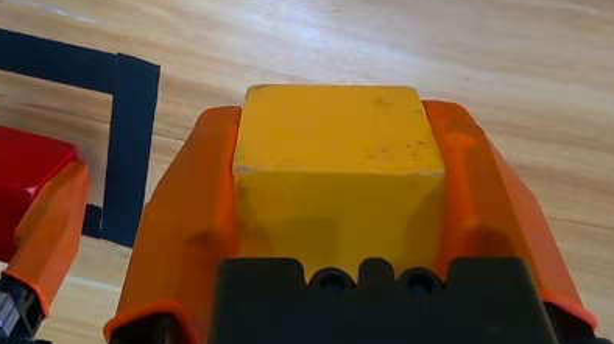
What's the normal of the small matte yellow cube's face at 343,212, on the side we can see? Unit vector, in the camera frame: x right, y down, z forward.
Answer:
x=-0.03, y=0.54, z=-0.84
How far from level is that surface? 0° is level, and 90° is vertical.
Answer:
4 degrees
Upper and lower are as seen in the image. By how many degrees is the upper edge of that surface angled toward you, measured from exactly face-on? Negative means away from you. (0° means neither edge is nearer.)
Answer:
36
